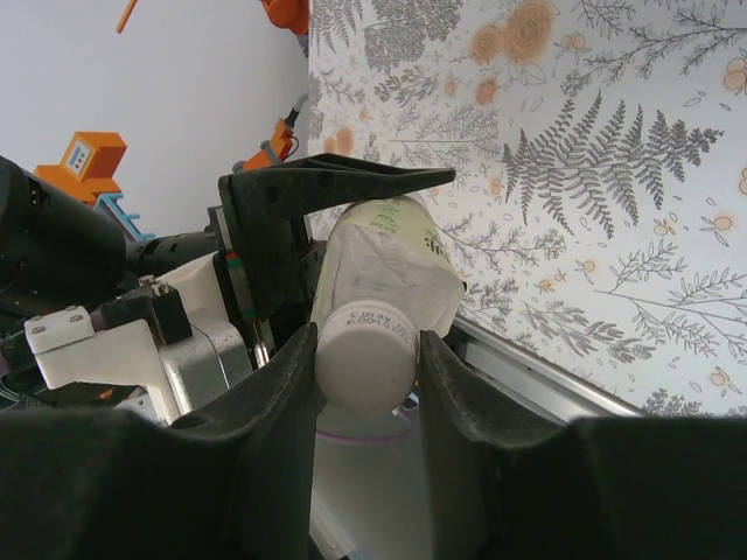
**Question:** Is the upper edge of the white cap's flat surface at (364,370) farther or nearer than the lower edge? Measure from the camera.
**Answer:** Nearer.

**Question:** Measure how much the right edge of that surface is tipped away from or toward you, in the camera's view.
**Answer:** 0°.

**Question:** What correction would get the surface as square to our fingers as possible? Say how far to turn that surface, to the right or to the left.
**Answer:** Turn it to the left by 2°.

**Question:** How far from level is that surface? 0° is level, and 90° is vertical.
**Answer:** 56°.

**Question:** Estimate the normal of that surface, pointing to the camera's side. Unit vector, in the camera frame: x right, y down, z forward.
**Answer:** (0.02, 0.23, -0.97)

